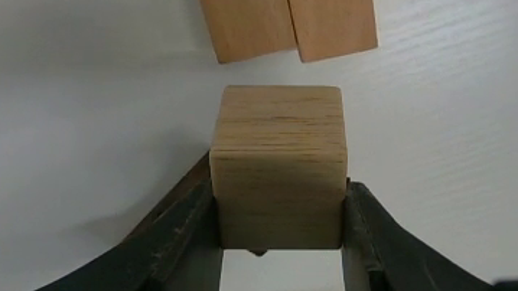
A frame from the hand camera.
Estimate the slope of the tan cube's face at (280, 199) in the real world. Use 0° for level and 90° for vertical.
9 degrees.
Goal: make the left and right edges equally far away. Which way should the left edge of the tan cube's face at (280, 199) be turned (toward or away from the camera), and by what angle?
Turn it toward the camera by 5 degrees.
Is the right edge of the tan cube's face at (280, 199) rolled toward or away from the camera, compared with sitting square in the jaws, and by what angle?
Toward by 2 degrees.
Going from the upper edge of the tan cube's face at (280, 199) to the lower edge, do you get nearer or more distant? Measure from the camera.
More distant.
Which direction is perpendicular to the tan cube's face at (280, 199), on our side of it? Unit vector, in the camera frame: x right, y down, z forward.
x=-0.11, y=0.56, z=-0.82
